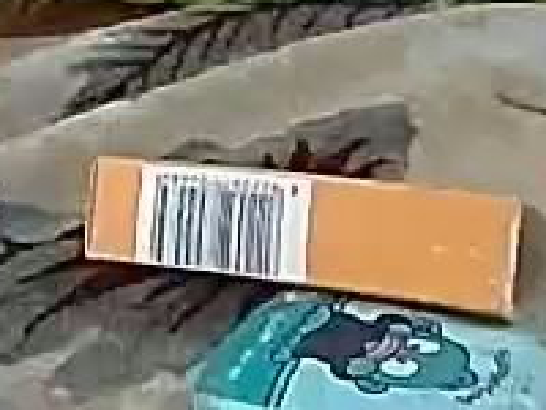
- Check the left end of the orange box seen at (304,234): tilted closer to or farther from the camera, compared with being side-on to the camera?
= Farther
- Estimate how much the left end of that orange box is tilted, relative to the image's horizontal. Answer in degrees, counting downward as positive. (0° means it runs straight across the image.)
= -8
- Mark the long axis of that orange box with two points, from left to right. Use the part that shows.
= (83,205) and (525,268)
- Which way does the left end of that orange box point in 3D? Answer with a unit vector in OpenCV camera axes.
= x=-0.91, y=-0.11, z=0.40
